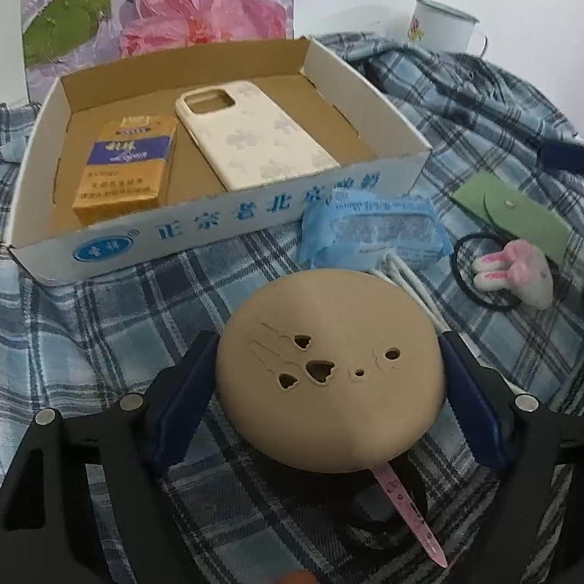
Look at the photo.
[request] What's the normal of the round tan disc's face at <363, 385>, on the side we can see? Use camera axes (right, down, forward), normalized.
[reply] [-0.03, -0.67, -0.75]
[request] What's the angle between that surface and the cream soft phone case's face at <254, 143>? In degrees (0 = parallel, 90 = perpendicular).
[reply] 16°
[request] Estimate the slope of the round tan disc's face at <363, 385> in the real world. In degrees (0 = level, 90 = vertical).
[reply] 13°
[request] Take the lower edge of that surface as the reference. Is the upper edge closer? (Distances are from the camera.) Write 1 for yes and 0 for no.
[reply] 0
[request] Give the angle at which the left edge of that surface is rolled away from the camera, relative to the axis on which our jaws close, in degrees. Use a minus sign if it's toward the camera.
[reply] -2
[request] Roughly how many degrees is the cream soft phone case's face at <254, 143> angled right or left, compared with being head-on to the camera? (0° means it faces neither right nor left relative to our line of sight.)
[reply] 5° right
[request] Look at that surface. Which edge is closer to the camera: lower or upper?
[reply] the lower edge
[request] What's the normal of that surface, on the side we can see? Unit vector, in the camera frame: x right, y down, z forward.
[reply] [0.11, -0.47, -0.88]
